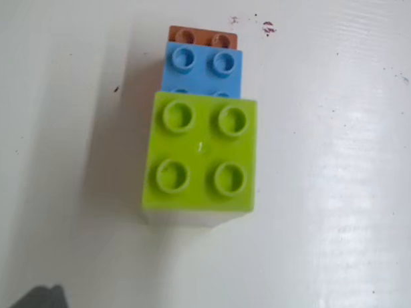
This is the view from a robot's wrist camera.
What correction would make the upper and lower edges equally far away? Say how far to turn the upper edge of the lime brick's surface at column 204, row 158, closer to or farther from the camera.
Turn it 4° closer to the camera.
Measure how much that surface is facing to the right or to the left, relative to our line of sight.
3° left.
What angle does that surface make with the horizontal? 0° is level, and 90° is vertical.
9°.
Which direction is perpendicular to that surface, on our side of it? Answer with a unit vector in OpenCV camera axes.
x=-0.04, y=-0.08, z=-1.00
